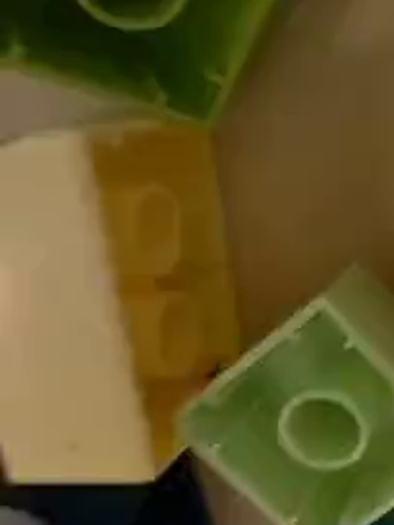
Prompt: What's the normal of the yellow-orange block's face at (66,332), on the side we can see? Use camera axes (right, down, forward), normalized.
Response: (-0.42, 0.24, -0.87)

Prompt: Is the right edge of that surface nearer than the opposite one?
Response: Yes

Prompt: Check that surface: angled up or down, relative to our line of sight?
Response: Down

